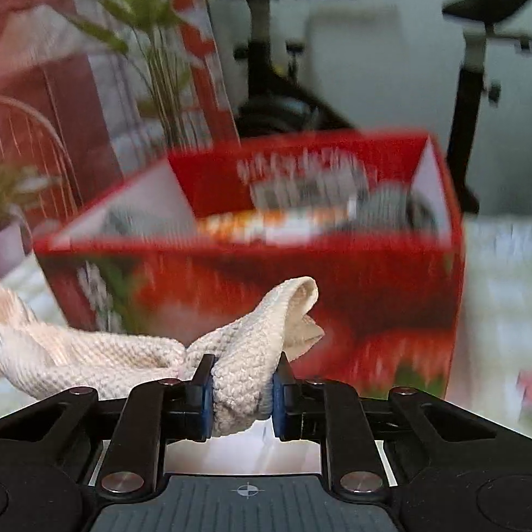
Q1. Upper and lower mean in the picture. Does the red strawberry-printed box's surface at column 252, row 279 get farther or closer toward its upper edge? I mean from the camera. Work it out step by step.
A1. Normal (right, down, forward): (-0.31, 0.53, -0.79)
Result: Closer

